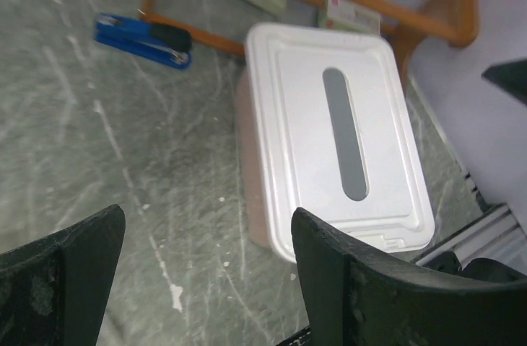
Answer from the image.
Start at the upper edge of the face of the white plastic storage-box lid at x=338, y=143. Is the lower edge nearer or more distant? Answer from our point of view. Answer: Nearer.
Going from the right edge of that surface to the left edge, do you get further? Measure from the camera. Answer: No.
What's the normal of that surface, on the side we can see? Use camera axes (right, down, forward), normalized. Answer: (0.37, -0.24, -0.90)
